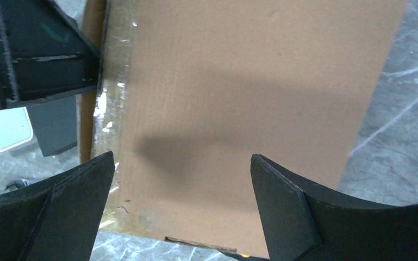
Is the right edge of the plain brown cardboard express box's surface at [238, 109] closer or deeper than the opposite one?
deeper
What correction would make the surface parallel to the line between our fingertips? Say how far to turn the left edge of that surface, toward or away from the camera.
turn it 3 degrees away from the camera
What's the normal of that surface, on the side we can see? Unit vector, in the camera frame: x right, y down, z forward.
[0.11, 0.20, -0.97]
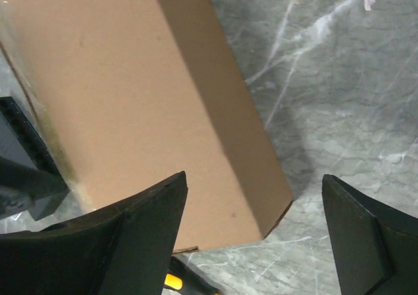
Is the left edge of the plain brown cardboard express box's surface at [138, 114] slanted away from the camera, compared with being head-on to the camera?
yep
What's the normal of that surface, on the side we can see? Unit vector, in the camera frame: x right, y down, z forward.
[-0.58, 0.24, -0.78]
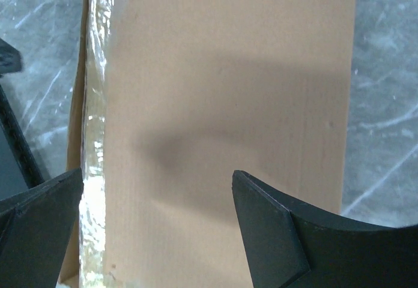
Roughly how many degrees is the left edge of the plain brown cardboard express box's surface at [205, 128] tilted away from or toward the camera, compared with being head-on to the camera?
6 degrees away from the camera
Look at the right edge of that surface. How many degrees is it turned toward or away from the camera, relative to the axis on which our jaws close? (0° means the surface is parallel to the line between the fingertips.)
14 degrees toward the camera
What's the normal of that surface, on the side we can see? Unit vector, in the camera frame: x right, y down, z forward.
[-0.10, 0.04, -0.99]
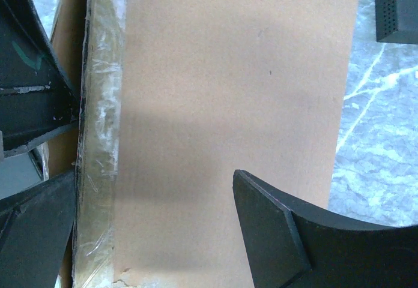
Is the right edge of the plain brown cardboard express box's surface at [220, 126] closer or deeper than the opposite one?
deeper
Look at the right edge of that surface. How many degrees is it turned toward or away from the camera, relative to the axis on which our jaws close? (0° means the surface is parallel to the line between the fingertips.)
17 degrees away from the camera
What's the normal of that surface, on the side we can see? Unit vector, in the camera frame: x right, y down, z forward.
[0.43, 0.10, -0.90]
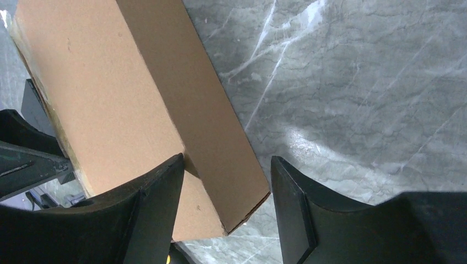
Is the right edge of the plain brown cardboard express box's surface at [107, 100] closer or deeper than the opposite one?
closer
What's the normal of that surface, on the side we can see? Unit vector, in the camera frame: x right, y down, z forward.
[-0.57, 0.27, -0.78]
